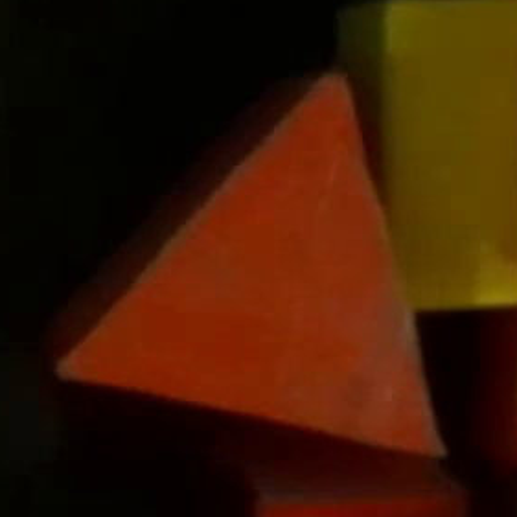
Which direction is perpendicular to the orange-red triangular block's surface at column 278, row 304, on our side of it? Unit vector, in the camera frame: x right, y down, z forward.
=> (0.20, 0.21, -0.96)
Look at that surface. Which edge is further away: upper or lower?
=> lower
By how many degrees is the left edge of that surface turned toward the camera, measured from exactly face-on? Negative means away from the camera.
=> 13
